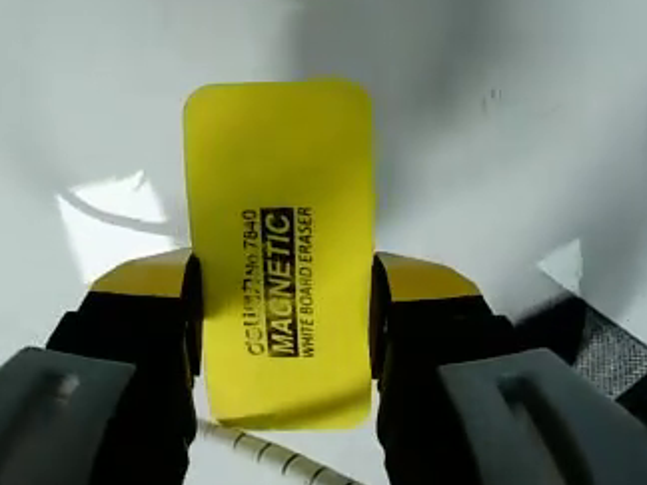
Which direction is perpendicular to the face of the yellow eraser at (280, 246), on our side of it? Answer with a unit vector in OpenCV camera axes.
(0.05, 0.28, -0.96)

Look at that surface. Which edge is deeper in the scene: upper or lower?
Lower.

